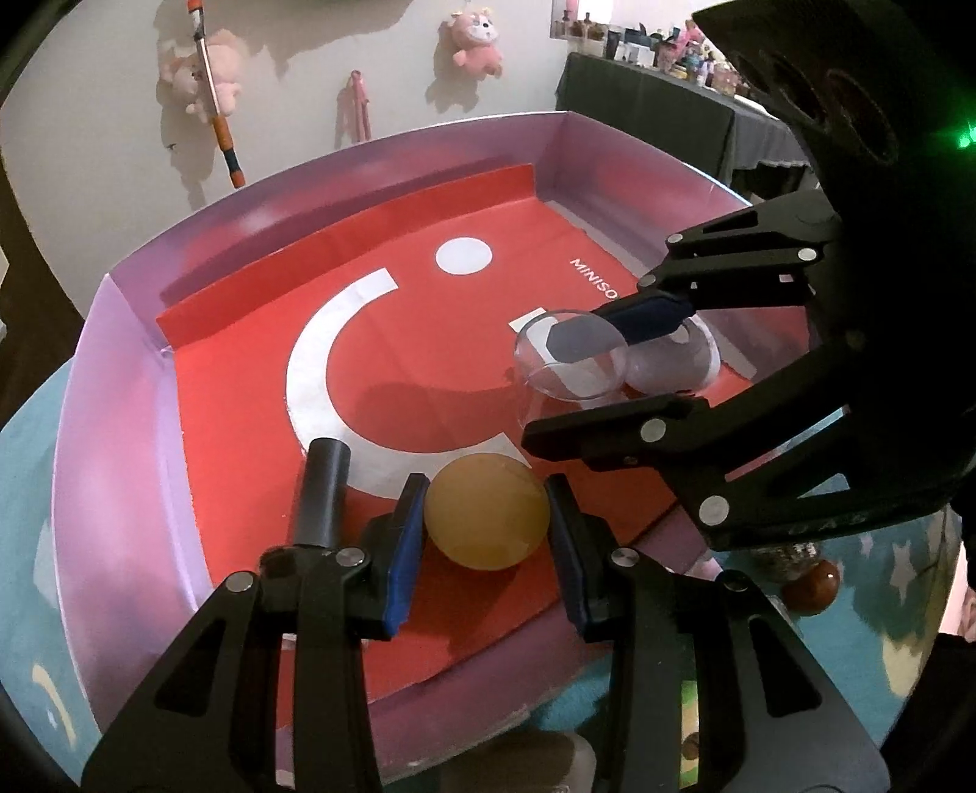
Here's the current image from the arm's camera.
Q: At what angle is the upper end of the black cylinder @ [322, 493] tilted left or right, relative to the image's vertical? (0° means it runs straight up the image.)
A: Right by 7°
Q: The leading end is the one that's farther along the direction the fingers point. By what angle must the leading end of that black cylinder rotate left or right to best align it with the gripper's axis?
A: Turn it right by 6°
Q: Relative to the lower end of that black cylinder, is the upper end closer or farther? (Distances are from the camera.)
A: Farther
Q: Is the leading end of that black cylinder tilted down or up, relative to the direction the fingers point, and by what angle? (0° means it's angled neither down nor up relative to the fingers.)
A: Up by 35°
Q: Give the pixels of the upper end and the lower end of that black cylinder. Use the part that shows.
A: [330, 438] and [316, 549]
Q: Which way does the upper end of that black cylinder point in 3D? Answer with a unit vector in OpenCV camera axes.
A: [-0.10, -0.77, 0.62]
